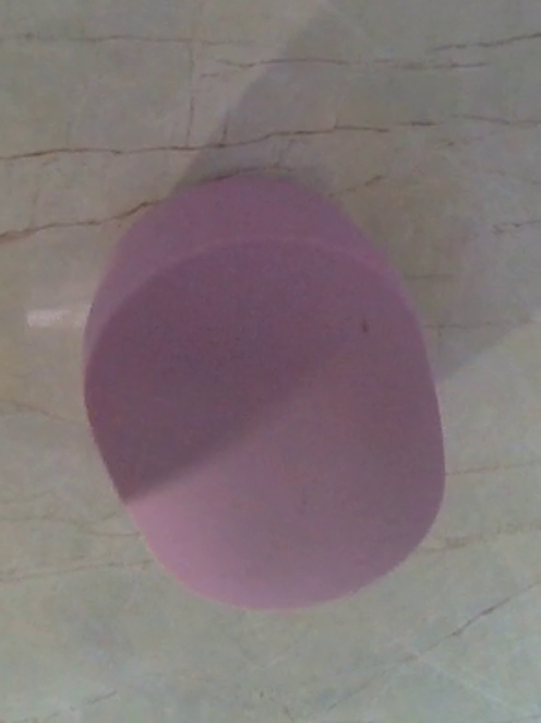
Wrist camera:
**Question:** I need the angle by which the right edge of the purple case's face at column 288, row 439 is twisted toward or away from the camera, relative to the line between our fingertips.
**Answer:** 8° away.

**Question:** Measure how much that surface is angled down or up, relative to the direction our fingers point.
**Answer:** 3° down.

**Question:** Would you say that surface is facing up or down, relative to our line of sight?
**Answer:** Down.

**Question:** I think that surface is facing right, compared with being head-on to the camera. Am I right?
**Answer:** Yes.

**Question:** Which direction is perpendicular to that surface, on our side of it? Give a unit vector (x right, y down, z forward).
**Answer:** x=0.16, y=0.57, z=-0.80

